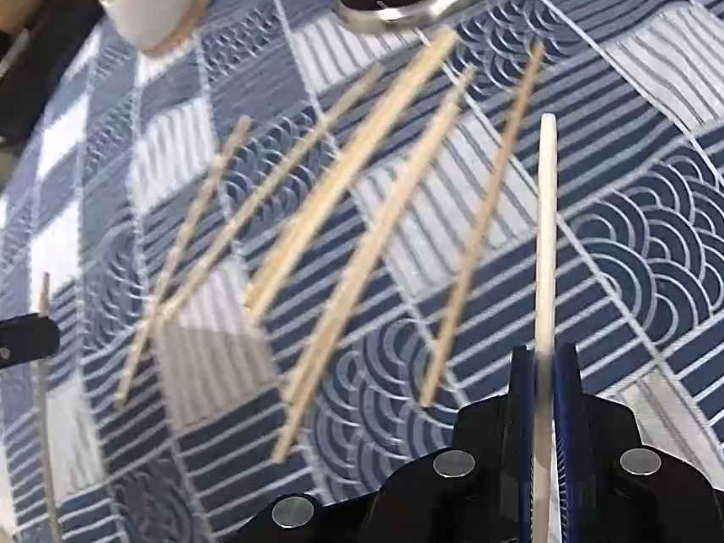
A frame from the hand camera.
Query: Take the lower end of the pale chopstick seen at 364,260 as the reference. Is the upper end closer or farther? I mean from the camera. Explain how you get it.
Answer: Ends: upper 474,68; lower 270,459
Axis, lower to upper (right, down, forward): (0.46, -0.87, 0.15)
Result: farther
